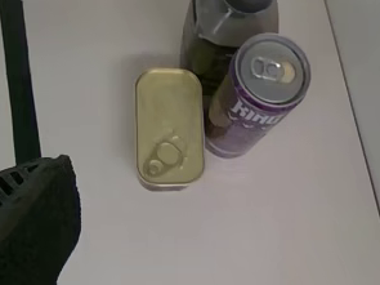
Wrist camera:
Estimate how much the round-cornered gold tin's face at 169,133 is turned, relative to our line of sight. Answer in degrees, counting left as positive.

-4

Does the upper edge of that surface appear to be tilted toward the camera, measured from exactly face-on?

no

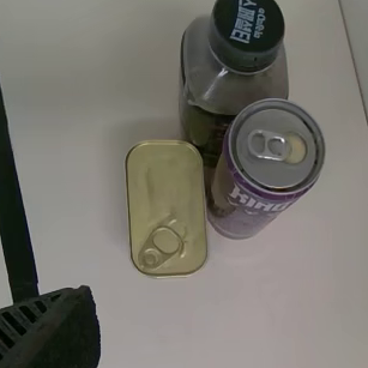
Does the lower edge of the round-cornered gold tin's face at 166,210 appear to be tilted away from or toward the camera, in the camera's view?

toward the camera

